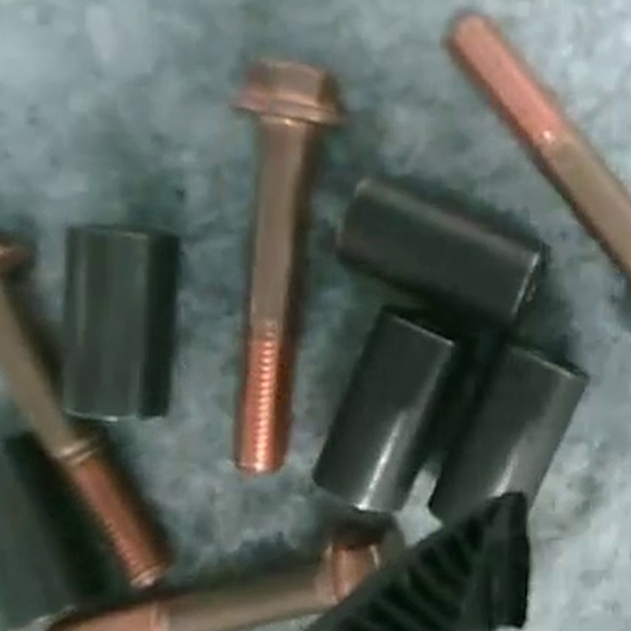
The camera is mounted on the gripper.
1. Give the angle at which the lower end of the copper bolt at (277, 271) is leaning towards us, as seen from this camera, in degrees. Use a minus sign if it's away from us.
-3
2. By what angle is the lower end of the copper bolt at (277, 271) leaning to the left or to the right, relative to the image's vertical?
5 degrees left
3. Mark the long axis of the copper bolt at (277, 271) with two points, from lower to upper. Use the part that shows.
(258, 472) and (296, 63)
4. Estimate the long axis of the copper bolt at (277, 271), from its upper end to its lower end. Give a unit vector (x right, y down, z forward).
(-0.10, 0.99, 0.09)
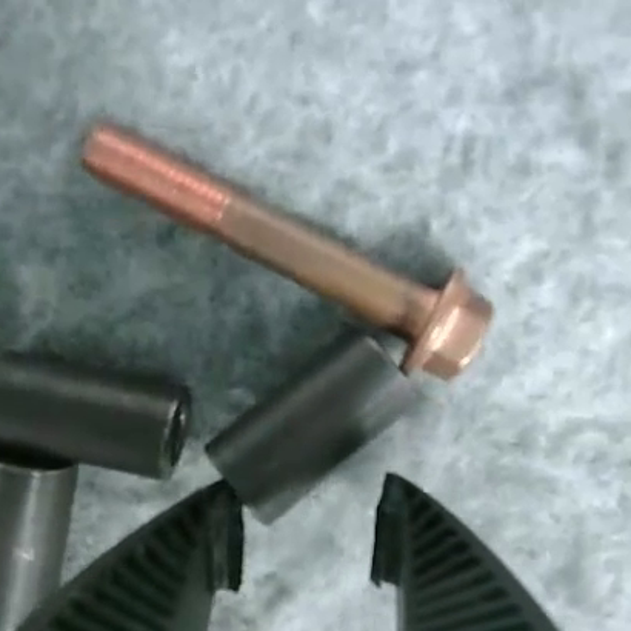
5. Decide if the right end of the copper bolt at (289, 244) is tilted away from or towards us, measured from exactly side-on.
Towards
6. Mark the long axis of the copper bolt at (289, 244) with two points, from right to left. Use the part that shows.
(480, 345) and (86, 136)
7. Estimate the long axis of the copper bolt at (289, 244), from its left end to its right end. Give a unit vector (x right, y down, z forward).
(0.88, 0.47, -0.09)
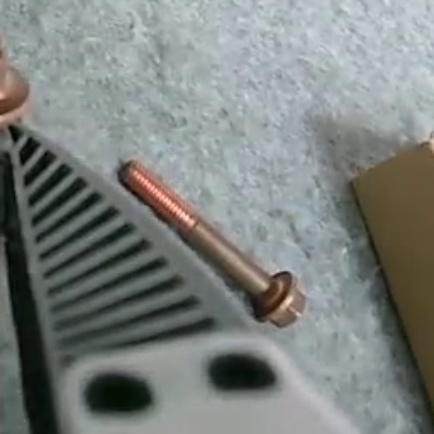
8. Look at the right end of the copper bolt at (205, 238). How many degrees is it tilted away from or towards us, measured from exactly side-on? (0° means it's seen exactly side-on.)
18 degrees away
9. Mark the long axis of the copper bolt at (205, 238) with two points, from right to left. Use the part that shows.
(298, 318) and (122, 166)
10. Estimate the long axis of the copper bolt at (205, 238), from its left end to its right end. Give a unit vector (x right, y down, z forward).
(0.72, 0.63, 0.30)
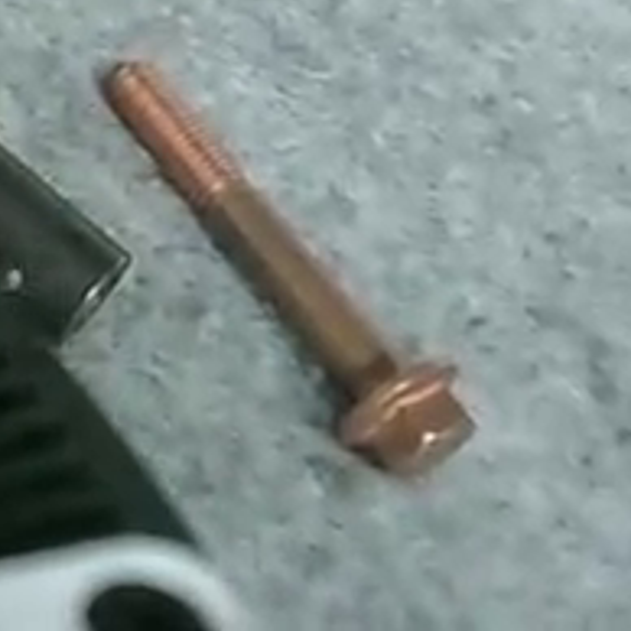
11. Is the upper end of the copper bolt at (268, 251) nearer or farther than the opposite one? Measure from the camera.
Farther
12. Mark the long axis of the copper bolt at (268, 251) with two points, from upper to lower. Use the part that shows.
(113, 68) and (443, 459)
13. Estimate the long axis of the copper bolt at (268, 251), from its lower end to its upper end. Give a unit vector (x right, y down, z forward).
(-0.59, -0.75, 0.29)
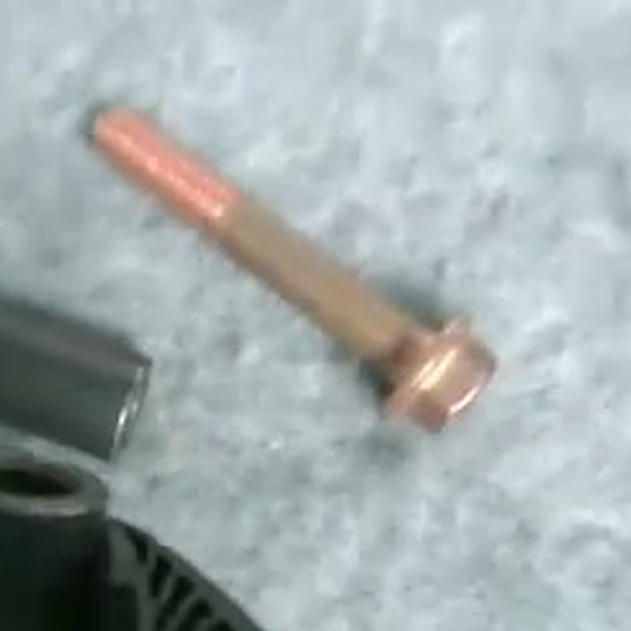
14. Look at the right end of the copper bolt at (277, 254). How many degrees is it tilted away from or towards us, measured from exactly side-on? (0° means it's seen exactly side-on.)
11 degrees towards
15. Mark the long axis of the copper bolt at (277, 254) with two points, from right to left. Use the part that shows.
(473, 403) and (90, 111)
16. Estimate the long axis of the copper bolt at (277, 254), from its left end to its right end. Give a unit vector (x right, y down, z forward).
(0.78, 0.62, -0.13)
